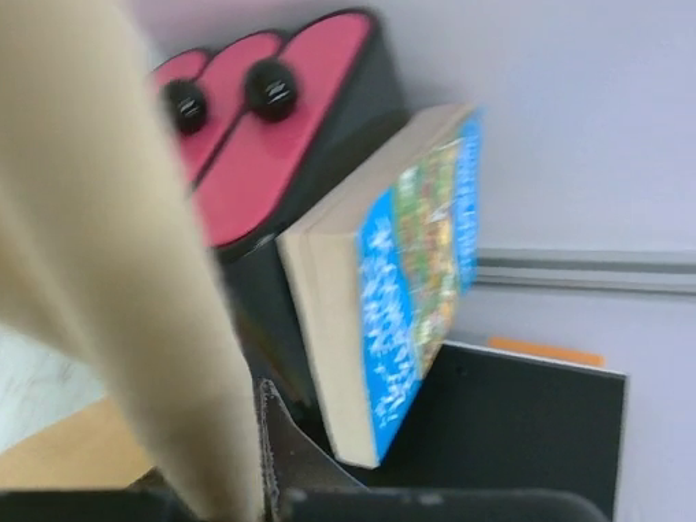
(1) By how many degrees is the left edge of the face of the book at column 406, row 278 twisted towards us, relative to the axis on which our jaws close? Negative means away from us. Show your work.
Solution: Normal (right, down, forward): (0.91, 0.08, -0.41)
Line between the fingertips: (0.98, 0.00, 0.17)
Result: 55
